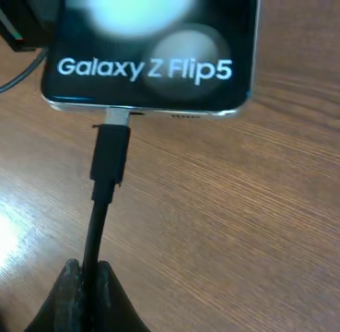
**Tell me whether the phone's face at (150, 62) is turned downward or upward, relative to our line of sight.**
up

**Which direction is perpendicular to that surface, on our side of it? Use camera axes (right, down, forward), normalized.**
[-0.02, -0.23, -0.97]

